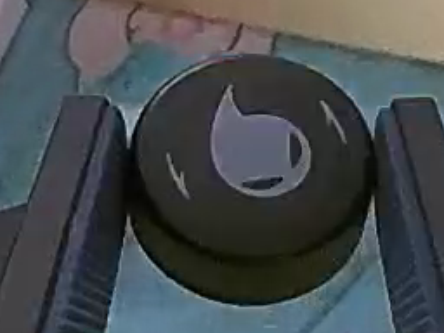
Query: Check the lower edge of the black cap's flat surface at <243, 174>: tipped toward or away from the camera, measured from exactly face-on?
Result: Toward the camera
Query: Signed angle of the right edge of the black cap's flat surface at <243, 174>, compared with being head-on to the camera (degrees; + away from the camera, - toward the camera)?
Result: -5
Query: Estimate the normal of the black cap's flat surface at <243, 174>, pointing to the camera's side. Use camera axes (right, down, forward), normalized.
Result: (-0.10, -0.31, -0.94)
